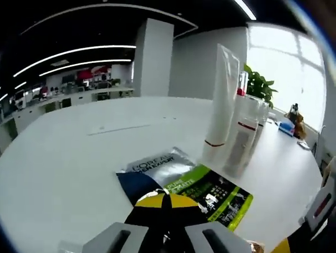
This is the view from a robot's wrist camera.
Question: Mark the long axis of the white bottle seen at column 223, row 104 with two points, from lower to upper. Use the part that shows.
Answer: column 209, row 162 and column 229, row 45

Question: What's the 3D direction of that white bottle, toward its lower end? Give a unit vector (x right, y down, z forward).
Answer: x=-0.09, y=0.94, z=0.33

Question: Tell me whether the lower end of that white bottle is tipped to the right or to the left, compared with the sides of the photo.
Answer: left

